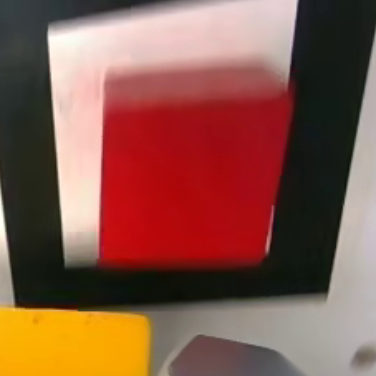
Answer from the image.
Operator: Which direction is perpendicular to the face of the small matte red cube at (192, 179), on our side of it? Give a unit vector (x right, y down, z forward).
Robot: x=0.11, y=0.38, z=-0.92
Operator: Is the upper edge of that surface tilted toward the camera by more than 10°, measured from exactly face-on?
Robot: Yes.
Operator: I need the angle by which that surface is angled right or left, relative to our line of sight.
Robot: Right by 7°.
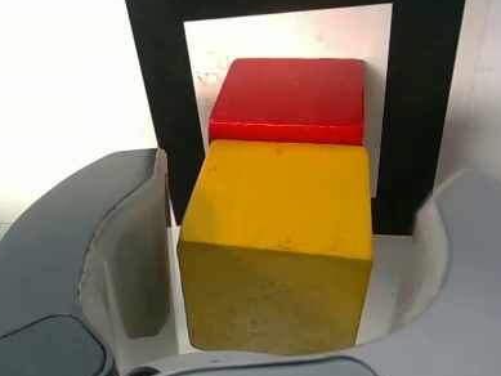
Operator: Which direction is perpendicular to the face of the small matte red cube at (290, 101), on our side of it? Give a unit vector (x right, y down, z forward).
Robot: x=-0.01, y=-0.77, z=-0.63
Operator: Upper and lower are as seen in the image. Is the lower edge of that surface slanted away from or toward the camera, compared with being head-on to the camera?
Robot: Toward.
